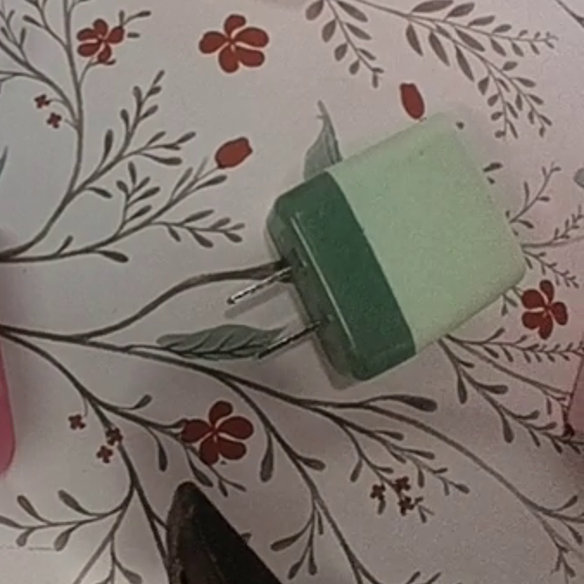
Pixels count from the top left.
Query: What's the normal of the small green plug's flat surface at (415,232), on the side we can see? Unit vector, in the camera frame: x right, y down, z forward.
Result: (0.18, -0.09, -0.98)
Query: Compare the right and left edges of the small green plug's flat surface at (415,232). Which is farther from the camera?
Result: Right
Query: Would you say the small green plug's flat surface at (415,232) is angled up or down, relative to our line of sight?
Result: Up
